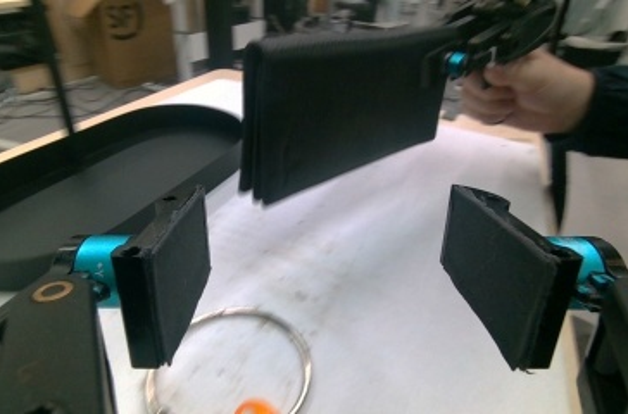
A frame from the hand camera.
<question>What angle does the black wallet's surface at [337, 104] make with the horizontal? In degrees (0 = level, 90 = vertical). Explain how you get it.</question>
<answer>Normal (right, down, forward): (0.66, 0.41, -0.63)
Up: (0.08, -0.82, -0.57)
Result: 85°.</answer>
